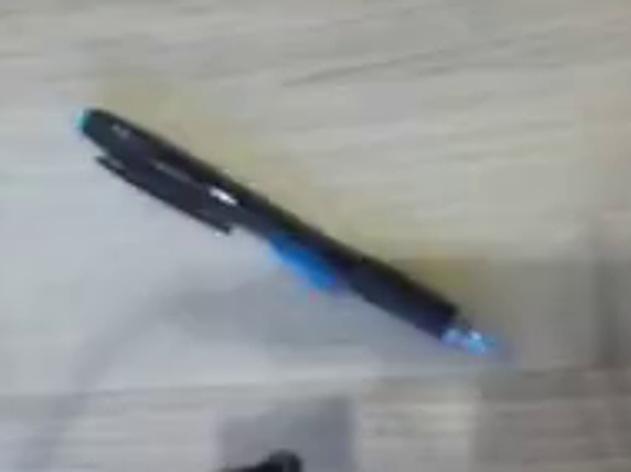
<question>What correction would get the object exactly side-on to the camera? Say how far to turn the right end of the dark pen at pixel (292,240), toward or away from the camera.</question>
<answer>turn it 10° away from the camera</answer>
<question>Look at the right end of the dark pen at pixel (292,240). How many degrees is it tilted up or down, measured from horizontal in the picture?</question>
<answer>28° down</answer>
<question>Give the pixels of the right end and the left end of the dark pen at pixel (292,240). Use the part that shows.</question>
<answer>(500,349) and (78,127)</answer>
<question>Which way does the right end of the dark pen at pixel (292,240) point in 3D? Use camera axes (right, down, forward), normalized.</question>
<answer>x=0.88, y=0.45, z=-0.15</answer>
